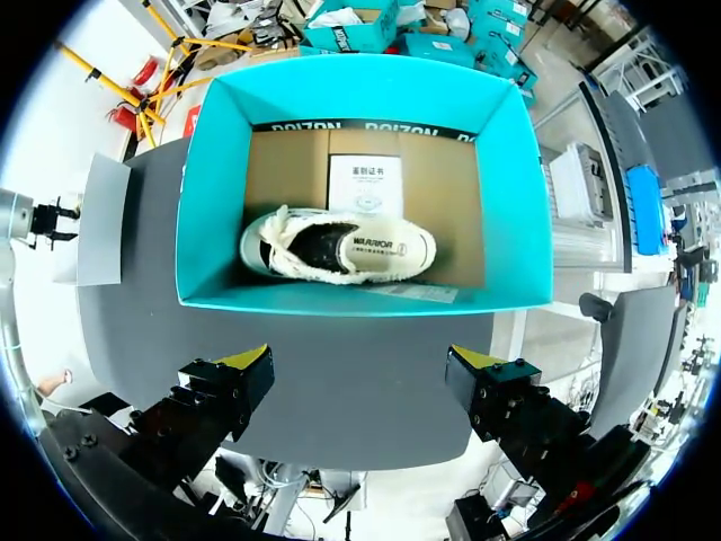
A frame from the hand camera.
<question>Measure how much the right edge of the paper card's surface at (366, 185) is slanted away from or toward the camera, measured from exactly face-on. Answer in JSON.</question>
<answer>{"direction": "none", "degrees": 0}</answer>
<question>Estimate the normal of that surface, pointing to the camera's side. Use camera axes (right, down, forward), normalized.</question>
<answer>(-0.02, 0.04, -1.00)</answer>
